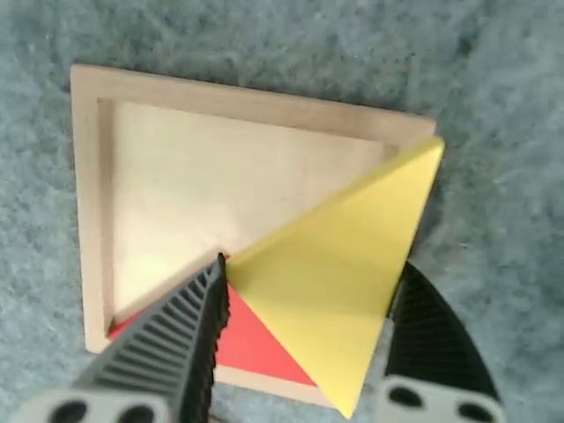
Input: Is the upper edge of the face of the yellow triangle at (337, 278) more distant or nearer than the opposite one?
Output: Nearer.
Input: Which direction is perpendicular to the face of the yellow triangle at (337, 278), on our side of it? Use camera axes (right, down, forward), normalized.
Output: (-0.11, 0.42, -0.90)
